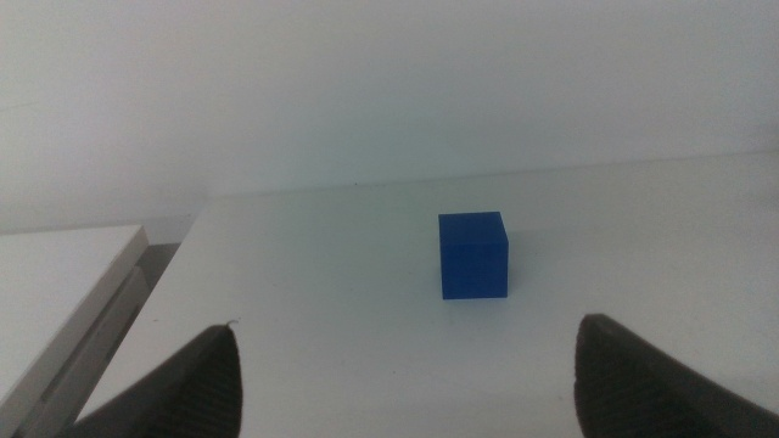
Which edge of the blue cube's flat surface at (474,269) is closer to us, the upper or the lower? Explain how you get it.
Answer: Normal (right, down, forward): x=-0.04, y=0.59, z=-0.81
Result: Upper.
